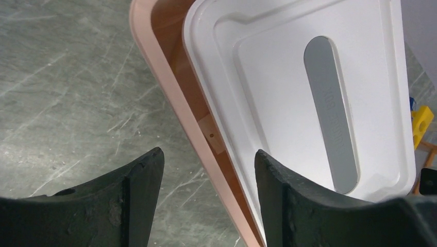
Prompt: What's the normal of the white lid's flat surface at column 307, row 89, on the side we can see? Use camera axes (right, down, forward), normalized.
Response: [0.34, 0.22, -0.91]

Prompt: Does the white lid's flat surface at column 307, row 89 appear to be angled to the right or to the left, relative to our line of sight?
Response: Right

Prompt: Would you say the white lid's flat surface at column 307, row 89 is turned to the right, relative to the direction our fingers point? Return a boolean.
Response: True

